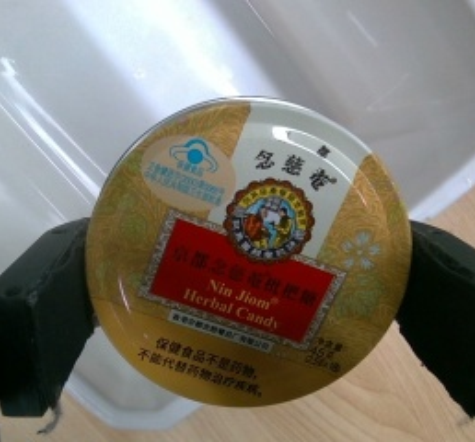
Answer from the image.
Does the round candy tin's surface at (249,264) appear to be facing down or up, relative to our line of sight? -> Down
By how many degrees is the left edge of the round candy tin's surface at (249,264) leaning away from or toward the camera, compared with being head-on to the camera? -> Toward by 8 deg
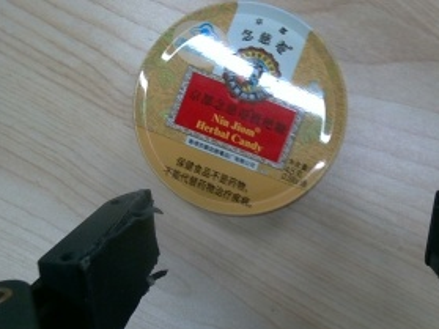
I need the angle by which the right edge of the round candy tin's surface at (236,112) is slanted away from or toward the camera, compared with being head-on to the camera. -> Toward by 5 deg
